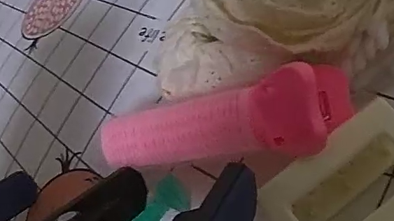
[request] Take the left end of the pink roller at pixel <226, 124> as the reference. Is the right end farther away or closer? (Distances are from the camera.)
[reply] closer
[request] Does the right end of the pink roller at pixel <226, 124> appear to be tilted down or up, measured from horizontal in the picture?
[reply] up
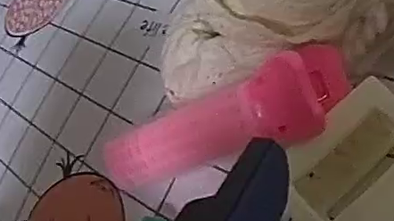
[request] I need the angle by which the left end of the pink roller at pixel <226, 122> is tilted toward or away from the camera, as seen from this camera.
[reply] 41° away
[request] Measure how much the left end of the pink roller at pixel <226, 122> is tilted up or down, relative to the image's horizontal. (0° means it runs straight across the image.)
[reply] 22° down
